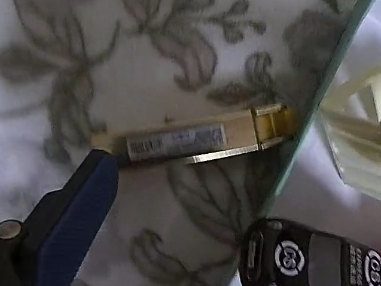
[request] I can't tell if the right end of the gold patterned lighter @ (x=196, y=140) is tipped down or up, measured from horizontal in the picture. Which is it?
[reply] Up
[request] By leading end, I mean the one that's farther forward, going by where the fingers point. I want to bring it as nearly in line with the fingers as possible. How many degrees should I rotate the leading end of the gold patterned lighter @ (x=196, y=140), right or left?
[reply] Turn it 74 degrees left
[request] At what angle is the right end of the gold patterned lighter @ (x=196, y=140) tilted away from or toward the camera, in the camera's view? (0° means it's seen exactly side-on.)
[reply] 5 degrees away from the camera
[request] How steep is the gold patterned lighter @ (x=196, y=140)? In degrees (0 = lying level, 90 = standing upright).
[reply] 1 degree
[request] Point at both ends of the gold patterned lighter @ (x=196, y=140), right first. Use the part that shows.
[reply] (x=298, y=122) and (x=93, y=154)
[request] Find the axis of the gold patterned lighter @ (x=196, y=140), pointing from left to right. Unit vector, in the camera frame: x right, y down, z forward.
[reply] [0.98, -0.16, 0.06]
